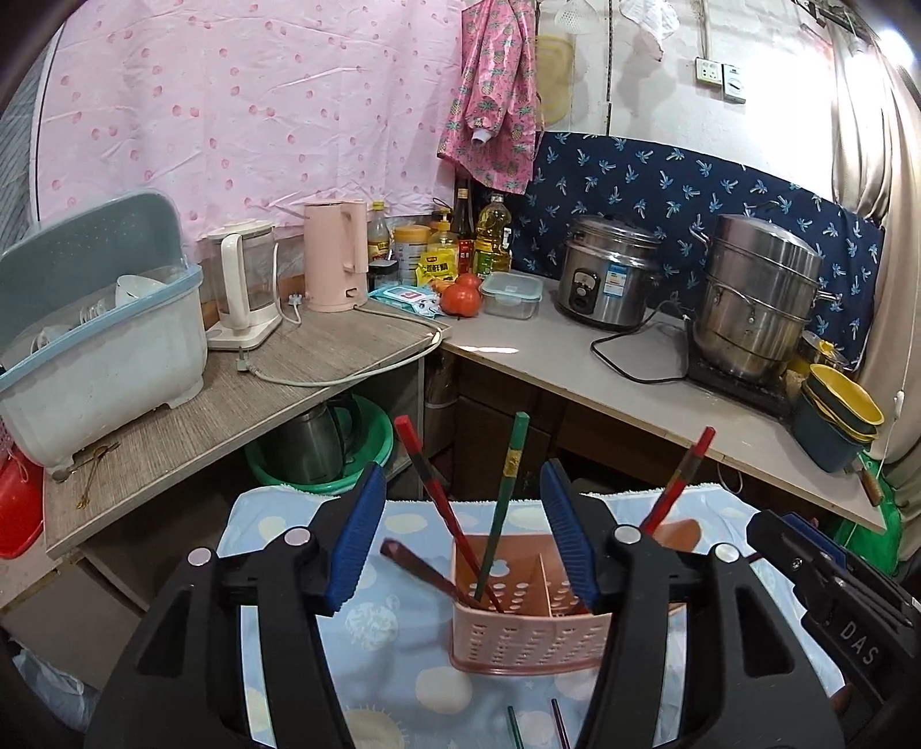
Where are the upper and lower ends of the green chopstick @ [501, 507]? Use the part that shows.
[523, 412] and [476, 600]
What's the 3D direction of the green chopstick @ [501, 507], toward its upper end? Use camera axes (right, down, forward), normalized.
[0.15, -0.97, -0.21]
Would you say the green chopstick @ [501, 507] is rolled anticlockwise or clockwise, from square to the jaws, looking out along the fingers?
Clockwise.
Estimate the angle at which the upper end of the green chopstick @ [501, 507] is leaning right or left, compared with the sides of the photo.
14° right.
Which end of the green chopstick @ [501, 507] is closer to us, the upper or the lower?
Upper.
